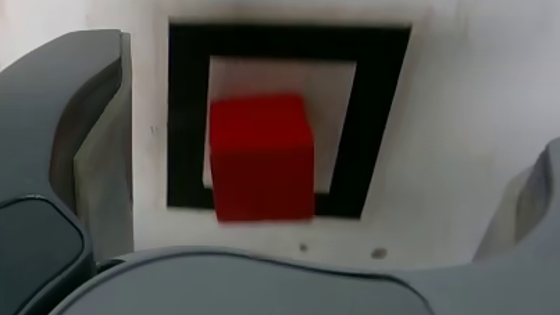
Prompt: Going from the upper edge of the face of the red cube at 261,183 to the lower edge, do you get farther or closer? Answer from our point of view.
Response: Farther

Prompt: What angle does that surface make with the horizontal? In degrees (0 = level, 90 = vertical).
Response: 1°

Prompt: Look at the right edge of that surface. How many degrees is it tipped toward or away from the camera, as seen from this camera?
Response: Away from the camera by 6°

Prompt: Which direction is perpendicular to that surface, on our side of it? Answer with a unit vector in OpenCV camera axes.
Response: x=0.11, y=0.60, z=-0.80

